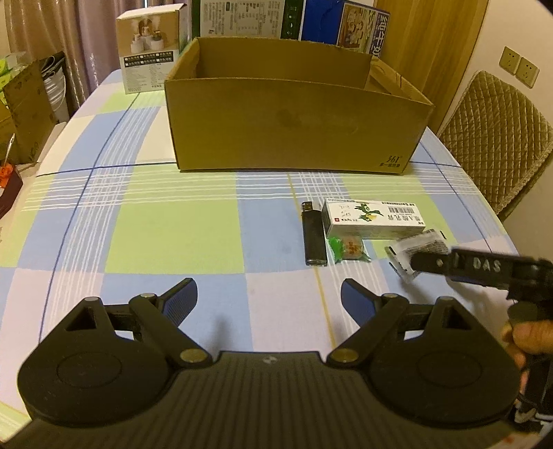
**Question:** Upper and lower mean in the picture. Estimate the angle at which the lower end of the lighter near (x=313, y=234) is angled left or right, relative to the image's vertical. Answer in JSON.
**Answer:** {"direction": "right", "degrees": 7}

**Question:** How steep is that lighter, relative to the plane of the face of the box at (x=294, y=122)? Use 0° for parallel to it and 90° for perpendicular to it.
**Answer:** 85°

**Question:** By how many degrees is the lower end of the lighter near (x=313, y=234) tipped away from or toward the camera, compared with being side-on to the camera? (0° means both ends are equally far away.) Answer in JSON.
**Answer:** {"direction": "toward", "degrees": 33}

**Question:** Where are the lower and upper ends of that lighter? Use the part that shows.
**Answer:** (x=317, y=266) and (x=309, y=201)

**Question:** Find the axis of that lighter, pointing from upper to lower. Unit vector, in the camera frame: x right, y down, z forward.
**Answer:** (0.03, 0.81, -0.58)

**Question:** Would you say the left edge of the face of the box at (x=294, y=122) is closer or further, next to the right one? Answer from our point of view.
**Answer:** Closer

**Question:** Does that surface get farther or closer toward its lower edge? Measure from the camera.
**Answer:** Farther

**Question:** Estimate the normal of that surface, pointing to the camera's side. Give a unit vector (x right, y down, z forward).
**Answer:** (0.11, 0.82, -0.56)

